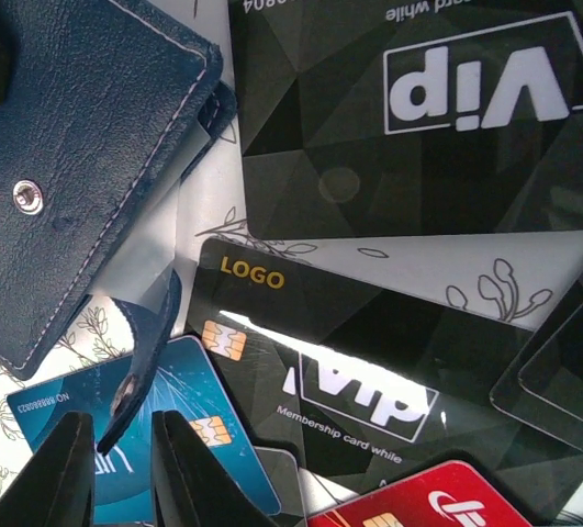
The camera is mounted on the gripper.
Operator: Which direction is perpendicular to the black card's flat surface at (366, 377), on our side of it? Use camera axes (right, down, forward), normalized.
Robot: [-0.17, 0.30, -0.94]
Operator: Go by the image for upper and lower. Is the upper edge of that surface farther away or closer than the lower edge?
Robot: closer
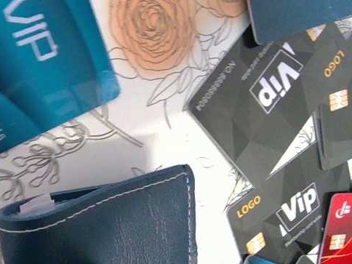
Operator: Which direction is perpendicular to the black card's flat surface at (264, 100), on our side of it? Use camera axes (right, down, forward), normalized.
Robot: [0.64, -0.03, -0.76]
